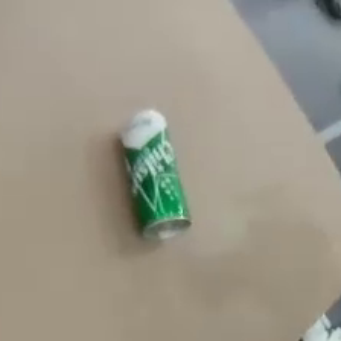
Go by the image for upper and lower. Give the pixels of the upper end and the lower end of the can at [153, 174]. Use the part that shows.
[138, 111] and [169, 237]
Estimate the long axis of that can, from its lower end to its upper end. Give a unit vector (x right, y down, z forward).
x=-0.23, y=-0.88, z=0.41
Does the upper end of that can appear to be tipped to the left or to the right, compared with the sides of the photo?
To the left
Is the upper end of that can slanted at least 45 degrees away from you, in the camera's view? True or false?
False
